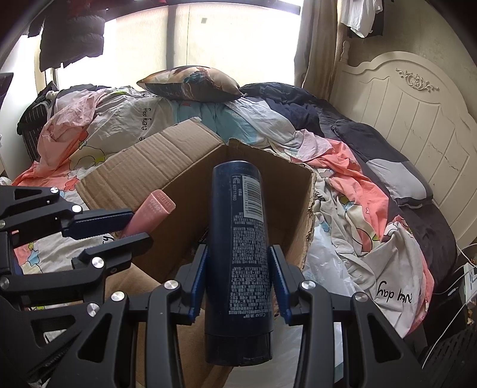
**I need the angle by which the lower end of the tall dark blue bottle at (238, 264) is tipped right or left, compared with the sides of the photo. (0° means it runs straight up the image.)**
right by 1°

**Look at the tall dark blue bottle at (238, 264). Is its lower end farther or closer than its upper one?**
closer

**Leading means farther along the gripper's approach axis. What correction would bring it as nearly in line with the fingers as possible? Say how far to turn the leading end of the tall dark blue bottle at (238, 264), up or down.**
turn it down by 46°

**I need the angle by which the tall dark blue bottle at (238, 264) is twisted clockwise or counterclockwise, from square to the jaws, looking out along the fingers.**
counterclockwise by 2°

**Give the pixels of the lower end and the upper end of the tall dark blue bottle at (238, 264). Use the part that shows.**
(240, 365) and (235, 160)

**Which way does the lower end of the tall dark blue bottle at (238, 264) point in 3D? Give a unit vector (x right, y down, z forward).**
(0.02, 0.85, -0.53)

